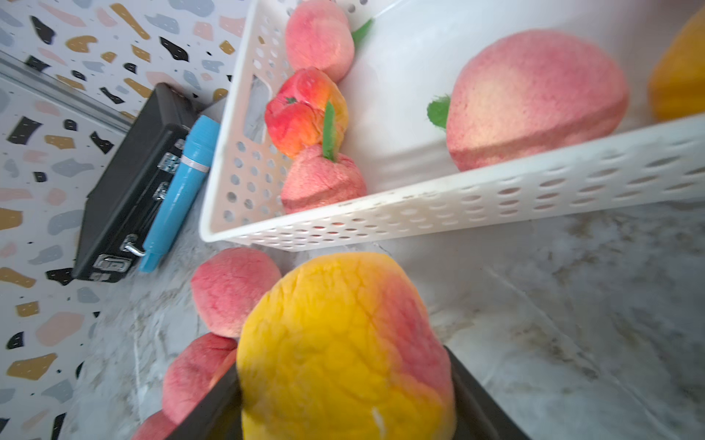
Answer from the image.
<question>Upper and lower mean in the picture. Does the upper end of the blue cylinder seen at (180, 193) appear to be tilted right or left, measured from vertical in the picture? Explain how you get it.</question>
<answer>Ends: upper (212, 120); lower (145, 272)
Result: right</answer>
